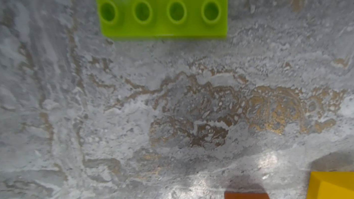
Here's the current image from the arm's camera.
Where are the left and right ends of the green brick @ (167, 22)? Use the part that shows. (99, 23) and (227, 21)
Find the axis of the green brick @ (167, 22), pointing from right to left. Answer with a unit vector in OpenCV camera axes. x=-0.97, y=0.03, z=0.25
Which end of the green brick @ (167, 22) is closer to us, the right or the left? right
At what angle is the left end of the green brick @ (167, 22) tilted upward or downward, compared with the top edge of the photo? 1° down
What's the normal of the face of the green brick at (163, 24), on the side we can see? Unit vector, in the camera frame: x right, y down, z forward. x=-0.25, y=0.11, z=-0.96
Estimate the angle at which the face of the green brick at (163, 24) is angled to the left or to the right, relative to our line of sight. 18° left
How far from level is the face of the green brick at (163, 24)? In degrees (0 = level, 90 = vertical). 4°
